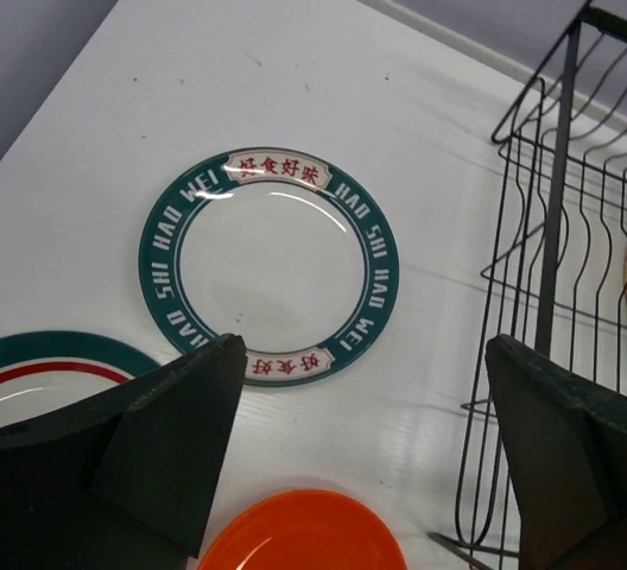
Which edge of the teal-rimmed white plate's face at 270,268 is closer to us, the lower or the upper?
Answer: the lower edge
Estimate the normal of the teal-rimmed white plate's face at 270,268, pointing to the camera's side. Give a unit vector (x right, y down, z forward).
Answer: [0.16, -0.30, -0.94]
